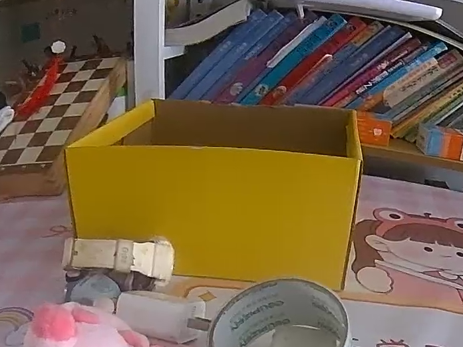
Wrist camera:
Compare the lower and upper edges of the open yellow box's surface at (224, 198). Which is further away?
lower
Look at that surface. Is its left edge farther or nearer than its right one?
farther
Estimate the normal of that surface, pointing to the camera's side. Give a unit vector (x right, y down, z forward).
[-0.19, 0.32, -0.93]
